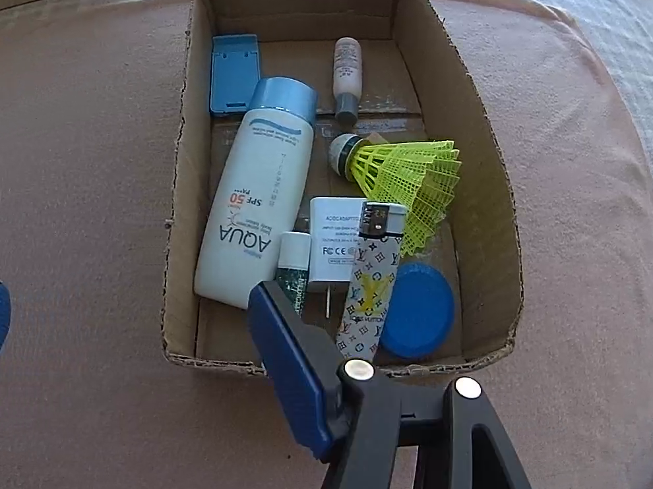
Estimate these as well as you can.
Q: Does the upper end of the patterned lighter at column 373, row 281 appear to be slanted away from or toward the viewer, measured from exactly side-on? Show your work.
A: Ends: upper column 387, row 201; lower column 353, row 359
Axis, lower to upper (right, down, forward): [0.16, -0.98, -0.12]
Result: toward
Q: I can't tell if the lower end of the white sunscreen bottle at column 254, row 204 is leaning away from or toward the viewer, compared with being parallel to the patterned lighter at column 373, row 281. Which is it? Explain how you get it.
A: Ends: lower column 216, row 303; upper column 286, row 104
Axis, upper to lower (right, down, forward): [-0.26, 0.91, -0.33]
Other ends: lower column 353, row 359; upper column 387, row 201
Other axis, upper to lower: [-0.16, 0.98, 0.12]
Result: toward
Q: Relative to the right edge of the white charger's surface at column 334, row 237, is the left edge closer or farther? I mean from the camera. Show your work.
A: Normal (right, down, forward): [0.13, -0.37, -0.92]
Result: closer
